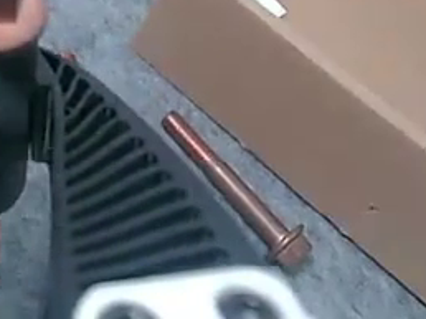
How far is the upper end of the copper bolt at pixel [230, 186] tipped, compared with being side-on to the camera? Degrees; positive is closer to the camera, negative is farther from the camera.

-5

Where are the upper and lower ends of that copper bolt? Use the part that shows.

[166, 115] and [301, 263]

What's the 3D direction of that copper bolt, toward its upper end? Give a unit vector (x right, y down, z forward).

x=-0.68, y=-0.72, z=0.13

